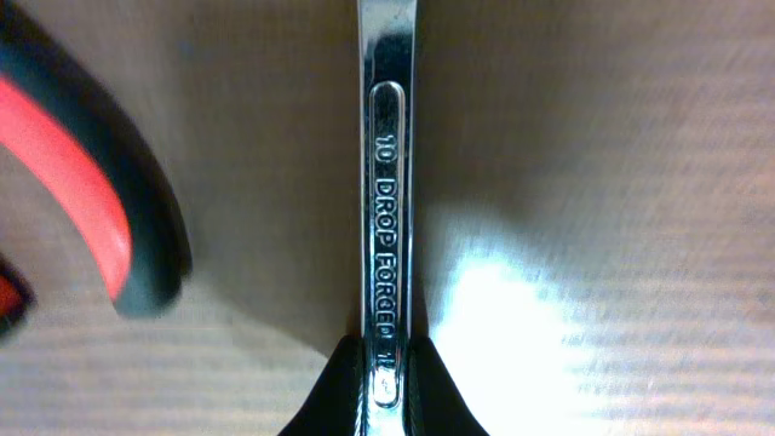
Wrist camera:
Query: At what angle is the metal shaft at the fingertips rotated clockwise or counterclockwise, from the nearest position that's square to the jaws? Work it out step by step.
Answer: Ends: upper (386, 0); lower (387, 435)
Axis, lower to upper (right, down, forward): (0.00, -0.95, -0.31)
Fingers: (0.01, -0.44, 0.90)
Result: CCW by 1 degree
